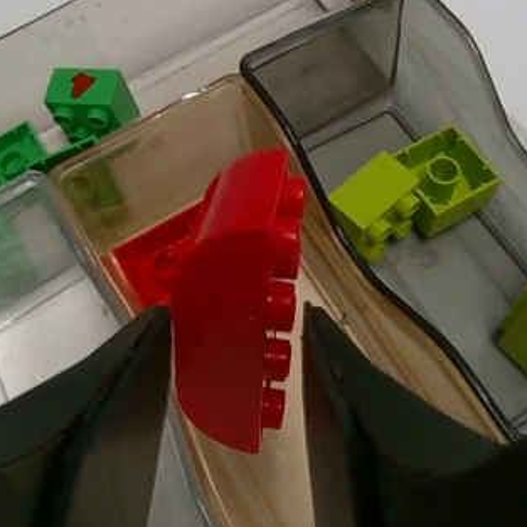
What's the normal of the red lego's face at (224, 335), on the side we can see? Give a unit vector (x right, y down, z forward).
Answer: [-0.41, 0.47, -0.78]
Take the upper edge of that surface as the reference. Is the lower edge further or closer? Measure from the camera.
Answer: further
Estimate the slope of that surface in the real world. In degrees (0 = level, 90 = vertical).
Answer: 55°
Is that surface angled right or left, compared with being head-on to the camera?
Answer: left
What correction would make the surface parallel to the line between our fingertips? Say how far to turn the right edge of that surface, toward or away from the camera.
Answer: turn it 24° away from the camera
